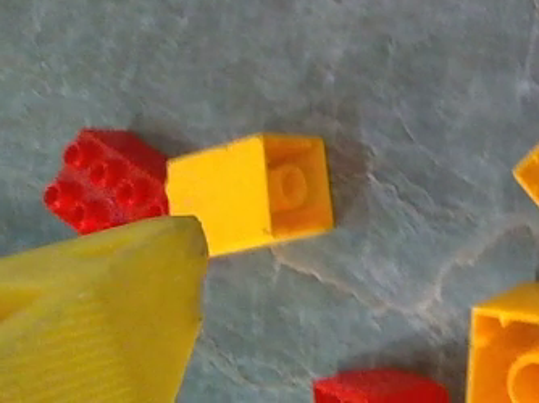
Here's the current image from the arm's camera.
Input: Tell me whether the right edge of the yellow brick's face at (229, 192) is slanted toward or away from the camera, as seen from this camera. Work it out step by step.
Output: Normal (right, down, forward): x=-0.64, y=-0.01, z=-0.76
Result: toward the camera
